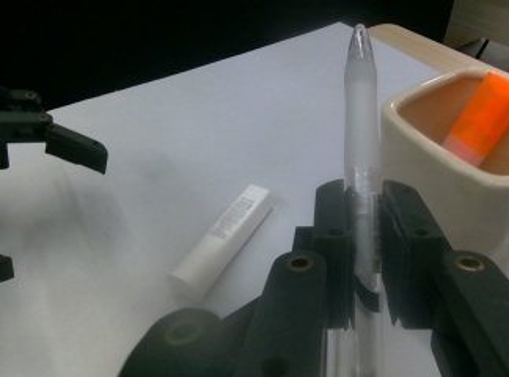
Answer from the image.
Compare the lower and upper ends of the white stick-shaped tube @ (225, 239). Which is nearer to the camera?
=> the lower end
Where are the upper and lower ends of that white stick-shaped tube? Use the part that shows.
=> (267, 190) and (177, 294)
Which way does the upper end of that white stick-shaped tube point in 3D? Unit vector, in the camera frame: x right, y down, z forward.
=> (0.55, -0.62, 0.56)
